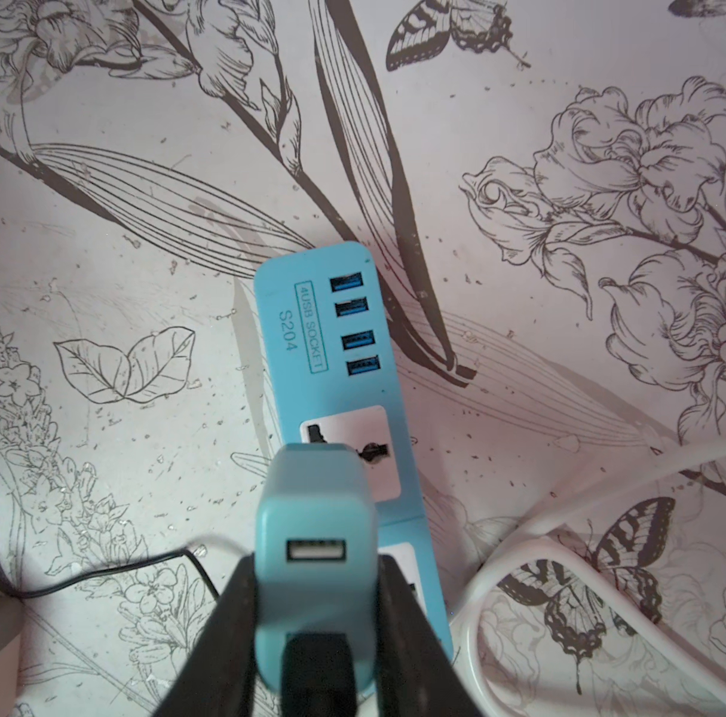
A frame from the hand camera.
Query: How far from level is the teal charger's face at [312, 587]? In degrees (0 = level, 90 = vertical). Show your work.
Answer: Normal (right, down, forward): x=0.12, y=-0.04, z=-0.99
Up: x=0.10, y=-0.03, z=-0.99
Result: 1°.
